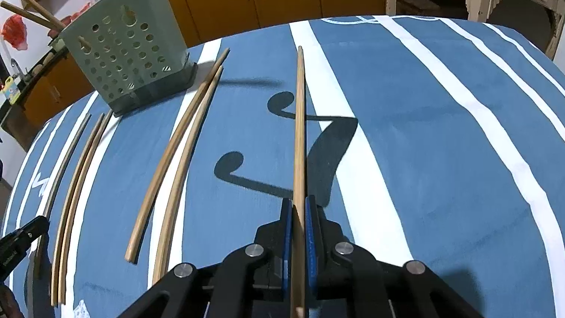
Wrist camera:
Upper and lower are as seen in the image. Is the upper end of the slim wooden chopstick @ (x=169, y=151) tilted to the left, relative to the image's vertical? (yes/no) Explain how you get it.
Ends: upper (x=229, y=48); lower (x=129, y=262)
Result: no
